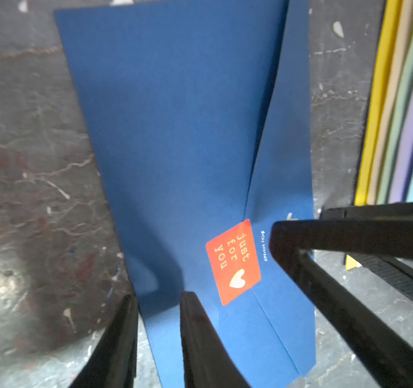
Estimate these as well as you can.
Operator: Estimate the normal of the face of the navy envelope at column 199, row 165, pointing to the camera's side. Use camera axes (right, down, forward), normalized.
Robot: [0.52, 0.21, -0.83]
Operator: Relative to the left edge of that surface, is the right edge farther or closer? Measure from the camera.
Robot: Farther
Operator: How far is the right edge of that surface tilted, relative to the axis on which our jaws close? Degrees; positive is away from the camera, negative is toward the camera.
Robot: 19
